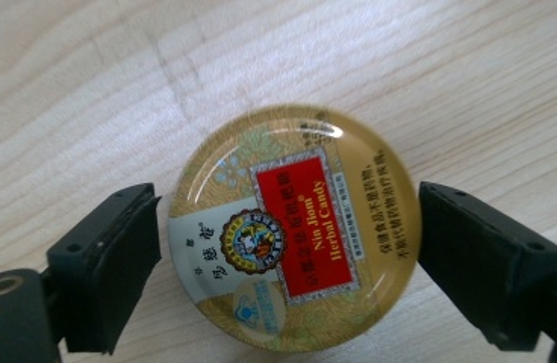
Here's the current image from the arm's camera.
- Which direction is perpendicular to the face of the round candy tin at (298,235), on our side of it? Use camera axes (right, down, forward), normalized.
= x=0.06, y=0.06, z=-1.00
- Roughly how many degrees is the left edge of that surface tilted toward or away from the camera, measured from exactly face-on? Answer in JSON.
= {"direction": "toward", "degrees": 7}
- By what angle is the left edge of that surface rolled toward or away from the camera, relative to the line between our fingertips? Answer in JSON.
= {"direction": "away", "degrees": 1}
